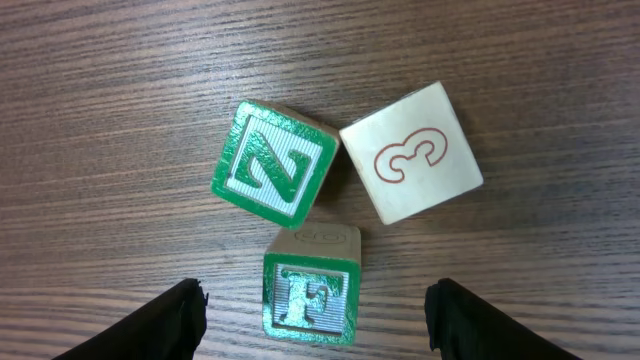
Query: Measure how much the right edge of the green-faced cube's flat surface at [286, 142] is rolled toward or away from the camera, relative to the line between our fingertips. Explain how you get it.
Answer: Normal (right, down, forward): x=-0.14, y=0.19, z=-0.97
Line between the fingertips: x=1.00, y=0.01, z=0.00
Result: 8 degrees toward the camera.
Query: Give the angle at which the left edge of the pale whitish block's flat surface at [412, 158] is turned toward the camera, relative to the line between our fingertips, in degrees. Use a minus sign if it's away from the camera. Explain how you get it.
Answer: Normal (right, down, forward): x=-0.14, y=0.22, z=-0.97
Line between the fingertips: x=1.00, y=0.01, z=0.00
Result: -8
